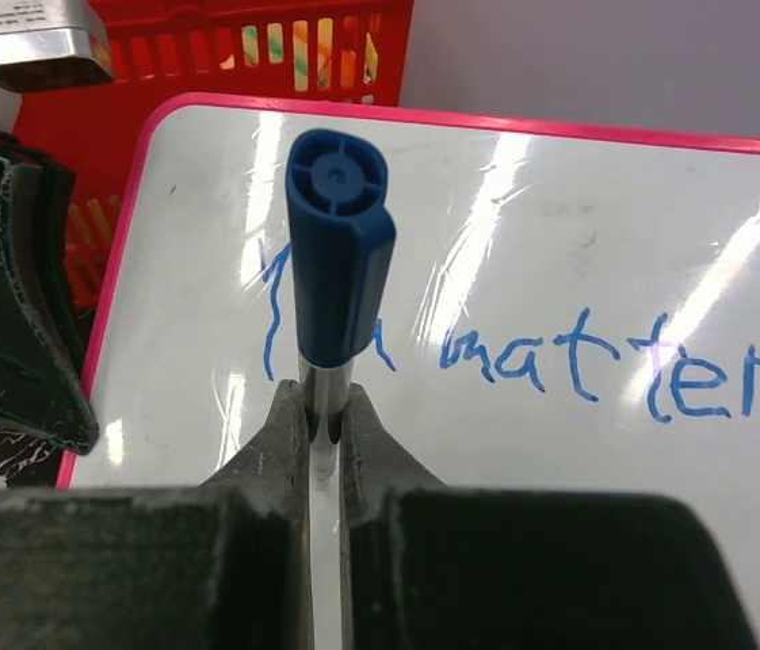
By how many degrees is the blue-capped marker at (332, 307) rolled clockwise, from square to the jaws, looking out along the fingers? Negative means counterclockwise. 3
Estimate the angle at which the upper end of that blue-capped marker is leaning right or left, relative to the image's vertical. Right by 4°
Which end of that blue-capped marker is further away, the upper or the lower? Lower
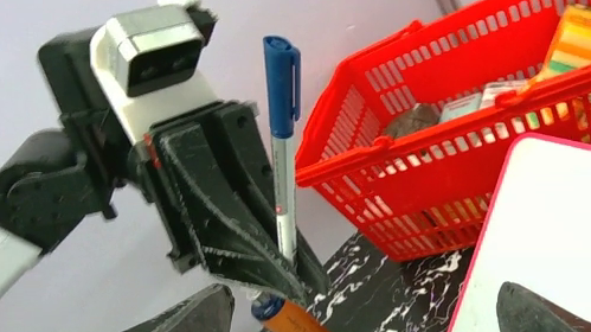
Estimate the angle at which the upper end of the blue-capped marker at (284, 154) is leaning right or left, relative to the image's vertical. Left by 2°
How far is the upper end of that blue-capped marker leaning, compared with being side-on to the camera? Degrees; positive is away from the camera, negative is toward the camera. -38
